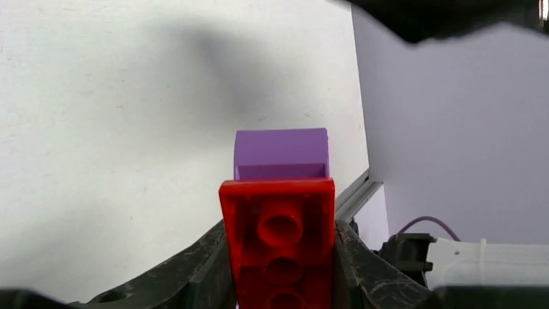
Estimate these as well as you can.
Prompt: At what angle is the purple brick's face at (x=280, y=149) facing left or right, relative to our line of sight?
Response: 3 deg left

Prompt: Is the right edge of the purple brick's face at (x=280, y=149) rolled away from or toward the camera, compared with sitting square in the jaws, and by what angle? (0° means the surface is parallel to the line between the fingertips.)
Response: 0 deg

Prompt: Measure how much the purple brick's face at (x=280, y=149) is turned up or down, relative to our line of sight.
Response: 34 deg up

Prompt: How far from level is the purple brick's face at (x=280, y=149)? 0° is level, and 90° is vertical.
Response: 66 deg

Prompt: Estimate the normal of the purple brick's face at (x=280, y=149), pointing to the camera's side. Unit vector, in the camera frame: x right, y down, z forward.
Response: (-0.06, -0.55, -0.83)

